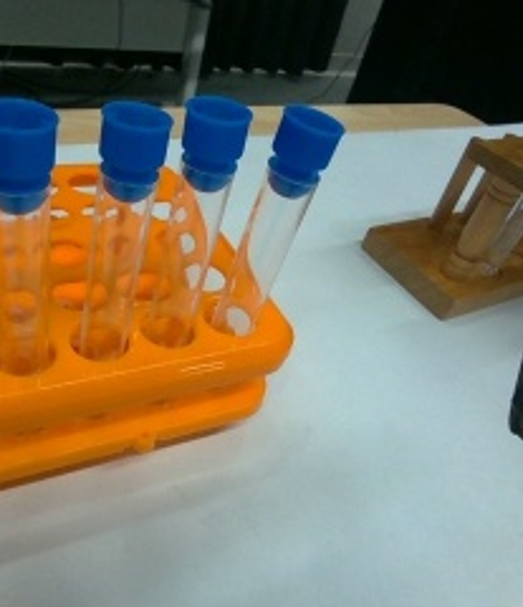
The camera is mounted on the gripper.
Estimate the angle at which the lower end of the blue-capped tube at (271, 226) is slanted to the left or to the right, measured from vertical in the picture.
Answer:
22 deg left
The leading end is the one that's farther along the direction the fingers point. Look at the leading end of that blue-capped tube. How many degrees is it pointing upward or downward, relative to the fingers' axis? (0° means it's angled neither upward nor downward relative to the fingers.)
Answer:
62 deg down
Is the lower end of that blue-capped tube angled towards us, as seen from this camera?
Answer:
No
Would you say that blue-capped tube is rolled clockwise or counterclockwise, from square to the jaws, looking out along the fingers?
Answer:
CW
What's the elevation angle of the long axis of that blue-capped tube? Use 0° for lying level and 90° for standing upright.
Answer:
85 deg
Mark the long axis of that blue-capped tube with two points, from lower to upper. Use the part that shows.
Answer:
(227, 333) and (319, 111)
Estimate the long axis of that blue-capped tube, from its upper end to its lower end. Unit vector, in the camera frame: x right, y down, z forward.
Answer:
x=-0.31, y=0.69, z=0.66
